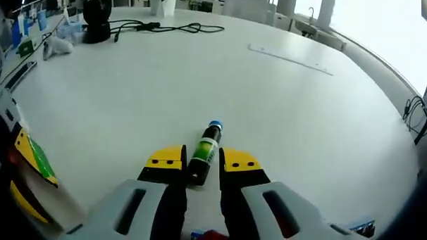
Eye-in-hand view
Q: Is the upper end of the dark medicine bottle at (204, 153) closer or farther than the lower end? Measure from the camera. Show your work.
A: Ends: upper (217, 120); lower (191, 185)
Axis, lower to upper (right, down, forward): (0.27, -0.71, 0.65)
Result: Farther
